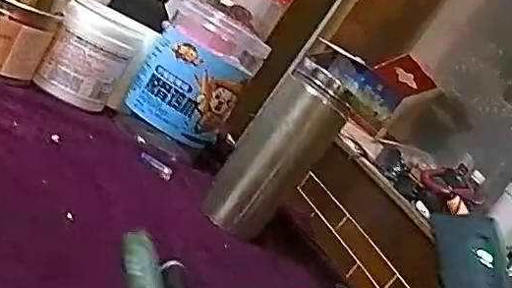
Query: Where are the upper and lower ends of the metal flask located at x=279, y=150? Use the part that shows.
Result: x=331, y=70 and x=224, y=230
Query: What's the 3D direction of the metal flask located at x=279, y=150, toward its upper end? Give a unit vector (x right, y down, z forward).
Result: (0.55, -0.83, -0.11)
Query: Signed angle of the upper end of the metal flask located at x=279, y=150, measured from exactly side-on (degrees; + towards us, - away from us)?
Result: 6
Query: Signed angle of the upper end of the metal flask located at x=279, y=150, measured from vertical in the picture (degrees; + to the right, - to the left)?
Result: 34
